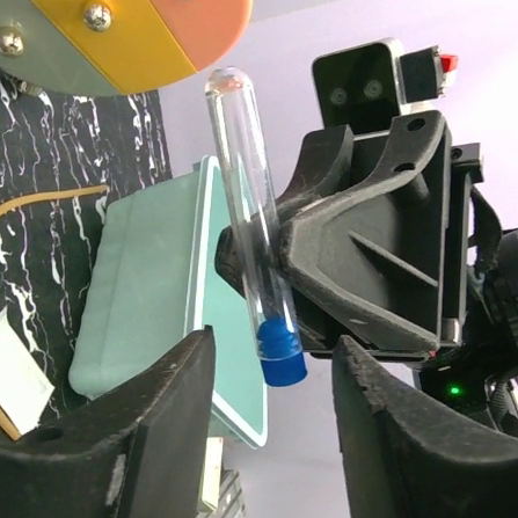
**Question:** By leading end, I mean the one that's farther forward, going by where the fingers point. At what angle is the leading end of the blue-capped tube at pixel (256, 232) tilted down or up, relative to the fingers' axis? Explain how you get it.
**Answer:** Ends: upper (223, 68); lower (286, 386)
Axis, lower to upper (right, down, forward): [-0.19, -0.95, -0.24]
Fingers: [0.02, -0.74, 0.68]
Result: Up by 57°.

